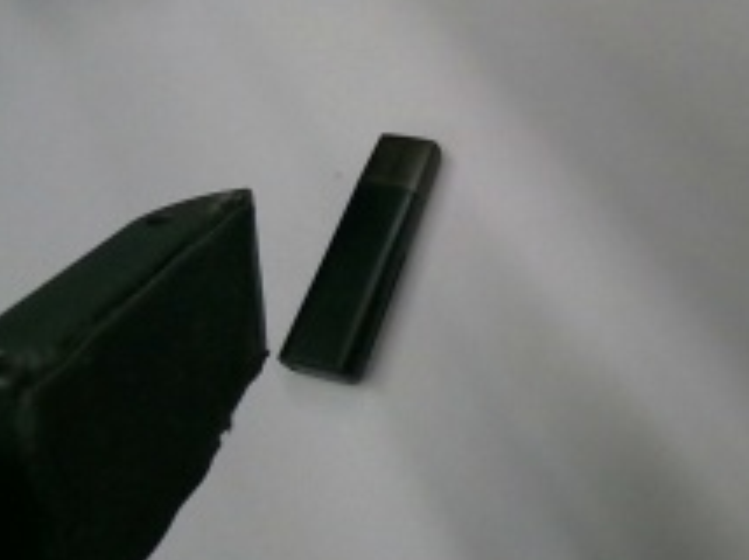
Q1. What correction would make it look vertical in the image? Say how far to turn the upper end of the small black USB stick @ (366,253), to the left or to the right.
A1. turn it 23 deg to the left

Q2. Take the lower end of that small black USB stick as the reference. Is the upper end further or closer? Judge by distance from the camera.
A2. further

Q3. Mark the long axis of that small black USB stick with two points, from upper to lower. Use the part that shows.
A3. (417,136) and (312,377)

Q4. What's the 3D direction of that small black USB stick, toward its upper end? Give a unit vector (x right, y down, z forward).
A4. x=0.35, y=-0.88, z=0.31

